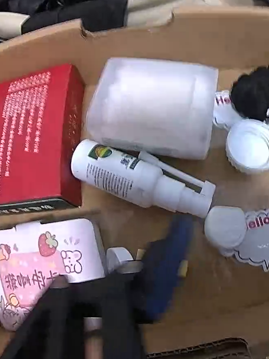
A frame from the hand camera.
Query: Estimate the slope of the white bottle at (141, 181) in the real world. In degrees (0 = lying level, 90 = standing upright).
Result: 8 degrees
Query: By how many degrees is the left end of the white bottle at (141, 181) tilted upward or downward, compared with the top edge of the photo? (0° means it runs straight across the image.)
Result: up by 17 degrees
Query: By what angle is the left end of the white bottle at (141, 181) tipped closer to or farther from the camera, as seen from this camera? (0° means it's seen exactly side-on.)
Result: farther by 4 degrees
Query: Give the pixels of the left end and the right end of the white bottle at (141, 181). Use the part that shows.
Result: (72, 158) and (211, 201)
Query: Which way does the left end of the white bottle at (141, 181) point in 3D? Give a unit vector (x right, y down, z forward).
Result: [-0.96, -0.28, 0.09]
